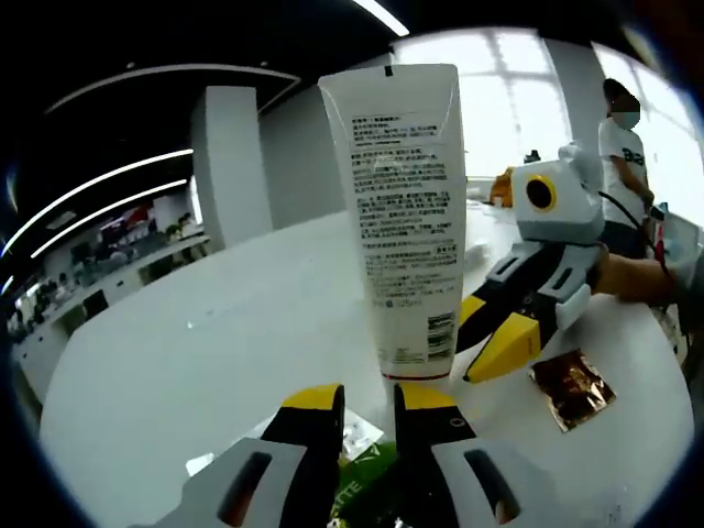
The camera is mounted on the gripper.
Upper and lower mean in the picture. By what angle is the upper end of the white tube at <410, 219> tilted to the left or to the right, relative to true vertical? 4 degrees left
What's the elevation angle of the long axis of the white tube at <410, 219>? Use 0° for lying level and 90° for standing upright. 86 degrees
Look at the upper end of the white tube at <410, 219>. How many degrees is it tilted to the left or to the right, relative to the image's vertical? 9 degrees left
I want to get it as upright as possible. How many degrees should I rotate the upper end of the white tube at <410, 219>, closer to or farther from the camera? turn it 2 degrees farther from the camera
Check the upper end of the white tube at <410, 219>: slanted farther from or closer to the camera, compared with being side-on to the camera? closer
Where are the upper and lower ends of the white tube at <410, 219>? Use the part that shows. <376, 63> and <426, 381>
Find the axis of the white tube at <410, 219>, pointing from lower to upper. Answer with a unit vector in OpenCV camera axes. x=-0.22, y=-0.92, z=-0.33
